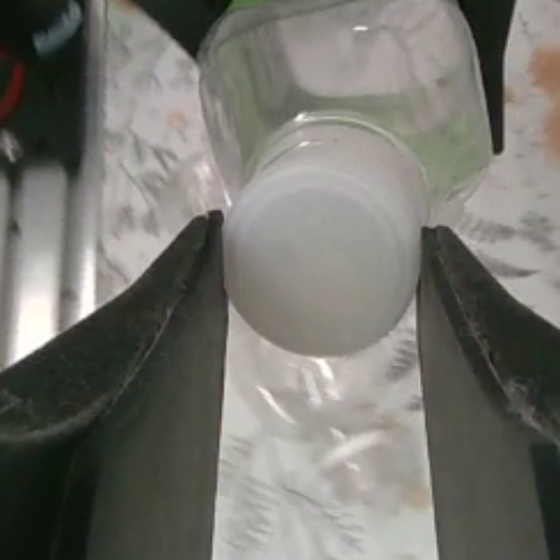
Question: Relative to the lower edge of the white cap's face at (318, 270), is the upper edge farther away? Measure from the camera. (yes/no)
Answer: no

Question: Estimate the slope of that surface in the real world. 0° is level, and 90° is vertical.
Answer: 47°

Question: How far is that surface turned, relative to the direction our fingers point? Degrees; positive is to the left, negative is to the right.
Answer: 2

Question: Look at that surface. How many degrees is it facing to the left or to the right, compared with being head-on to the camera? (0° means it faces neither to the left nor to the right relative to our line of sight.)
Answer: 3° to the left

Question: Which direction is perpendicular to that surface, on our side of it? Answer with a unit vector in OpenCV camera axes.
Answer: x=-0.09, y=0.43, z=-0.90

